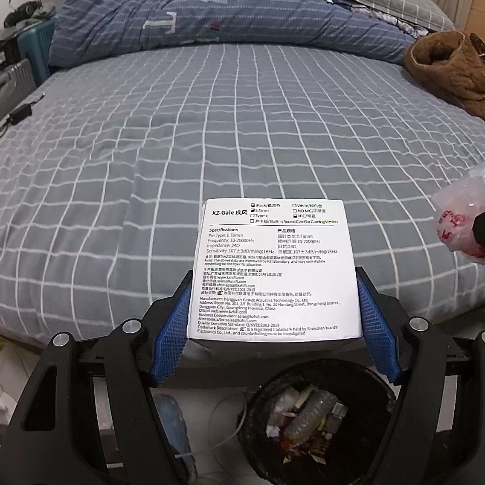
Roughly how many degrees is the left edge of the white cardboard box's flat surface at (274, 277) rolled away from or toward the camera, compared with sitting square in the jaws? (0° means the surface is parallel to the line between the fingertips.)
0 deg

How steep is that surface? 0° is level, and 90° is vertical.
8 deg

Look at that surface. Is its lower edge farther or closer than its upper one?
Closer

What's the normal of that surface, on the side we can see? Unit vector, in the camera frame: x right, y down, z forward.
(-0.08, -0.48, -0.87)

